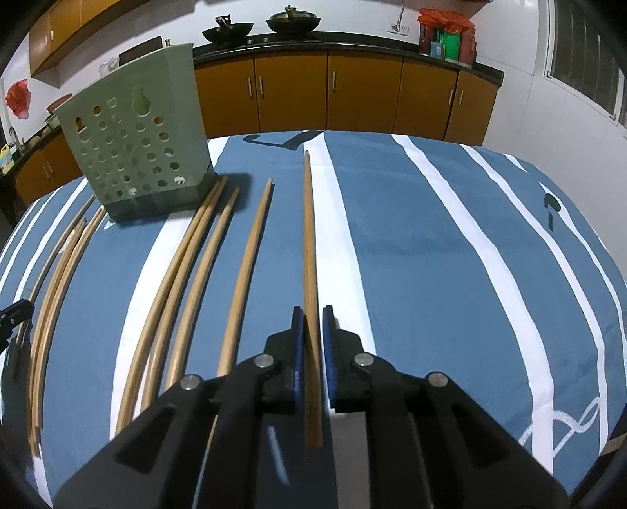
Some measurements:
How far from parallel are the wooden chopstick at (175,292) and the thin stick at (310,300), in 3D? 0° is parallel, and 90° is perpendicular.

4°

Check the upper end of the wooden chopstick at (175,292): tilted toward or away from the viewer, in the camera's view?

away

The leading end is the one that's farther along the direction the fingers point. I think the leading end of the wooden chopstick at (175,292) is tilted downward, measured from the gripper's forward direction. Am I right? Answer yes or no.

no

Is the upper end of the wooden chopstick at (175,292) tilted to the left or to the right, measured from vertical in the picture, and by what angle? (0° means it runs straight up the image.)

19° right

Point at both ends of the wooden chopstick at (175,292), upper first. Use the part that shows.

(227,178) and (146,412)

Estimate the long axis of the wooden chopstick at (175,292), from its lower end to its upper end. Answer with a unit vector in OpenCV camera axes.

[0.04, -0.78, 0.62]

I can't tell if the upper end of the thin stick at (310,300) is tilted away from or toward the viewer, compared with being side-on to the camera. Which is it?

away

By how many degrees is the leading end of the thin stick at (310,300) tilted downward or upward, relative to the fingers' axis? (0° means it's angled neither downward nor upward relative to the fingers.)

35° up

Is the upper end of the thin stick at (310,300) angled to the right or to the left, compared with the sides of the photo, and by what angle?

1° left

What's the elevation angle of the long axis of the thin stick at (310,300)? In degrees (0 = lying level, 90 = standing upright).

0°

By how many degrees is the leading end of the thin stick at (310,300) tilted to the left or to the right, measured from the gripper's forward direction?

2° left

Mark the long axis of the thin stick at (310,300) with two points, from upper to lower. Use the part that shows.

(307,150) and (314,447)

